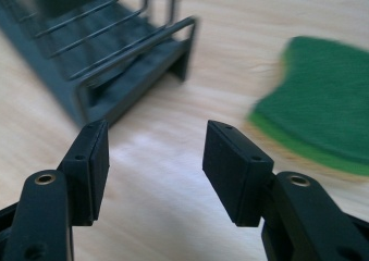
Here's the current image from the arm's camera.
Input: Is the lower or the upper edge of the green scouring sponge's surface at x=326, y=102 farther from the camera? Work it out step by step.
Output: Normal (right, down, forward): (0.07, -0.55, -0.84)
Result: Upper
